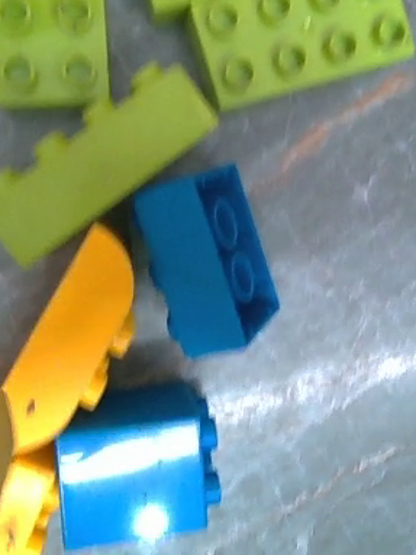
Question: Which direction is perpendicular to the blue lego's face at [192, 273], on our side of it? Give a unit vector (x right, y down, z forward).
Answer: [-0.30, 0.29, -0.91]

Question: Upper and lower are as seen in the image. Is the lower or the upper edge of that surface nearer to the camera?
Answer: the upper edge

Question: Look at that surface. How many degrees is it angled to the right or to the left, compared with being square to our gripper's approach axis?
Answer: to the left by 16 deg

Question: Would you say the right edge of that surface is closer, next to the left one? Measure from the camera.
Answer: yep

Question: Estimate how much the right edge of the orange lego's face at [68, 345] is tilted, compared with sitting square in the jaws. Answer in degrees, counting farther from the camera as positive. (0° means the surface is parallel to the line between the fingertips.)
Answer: 10

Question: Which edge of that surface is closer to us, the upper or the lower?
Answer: the upper edge

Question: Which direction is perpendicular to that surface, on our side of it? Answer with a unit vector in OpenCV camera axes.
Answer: [0.13, 0.14, -0.98]

